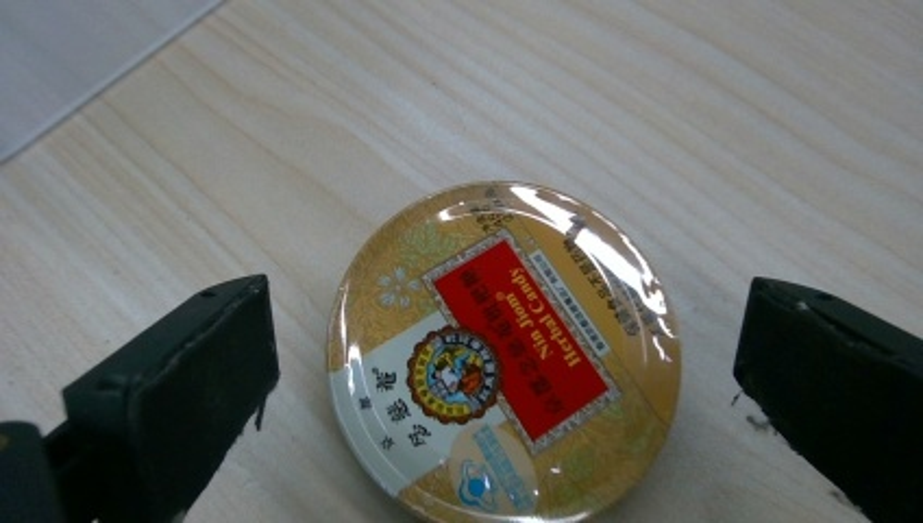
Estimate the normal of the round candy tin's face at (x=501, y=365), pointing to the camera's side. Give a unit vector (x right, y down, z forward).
x=0.02, y=-0.28, z=-0.96

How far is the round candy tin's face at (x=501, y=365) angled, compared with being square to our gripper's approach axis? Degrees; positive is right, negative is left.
1

